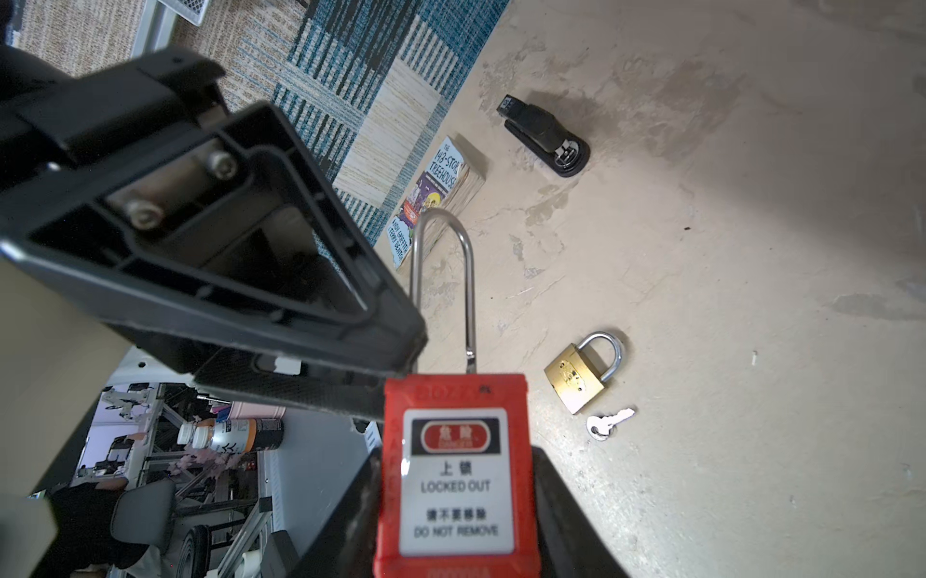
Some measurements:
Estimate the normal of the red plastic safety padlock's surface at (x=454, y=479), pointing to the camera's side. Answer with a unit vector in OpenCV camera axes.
x=0.04, y=-0.31, z=-0.95

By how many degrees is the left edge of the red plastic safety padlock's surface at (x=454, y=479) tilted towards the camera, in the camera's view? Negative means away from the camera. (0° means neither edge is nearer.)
1

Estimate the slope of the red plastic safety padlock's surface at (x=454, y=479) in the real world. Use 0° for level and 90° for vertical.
46 deg

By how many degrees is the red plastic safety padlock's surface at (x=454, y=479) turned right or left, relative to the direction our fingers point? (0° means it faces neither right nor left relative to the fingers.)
right by 2 deg

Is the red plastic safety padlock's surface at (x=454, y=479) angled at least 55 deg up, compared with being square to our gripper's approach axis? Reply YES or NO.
NO

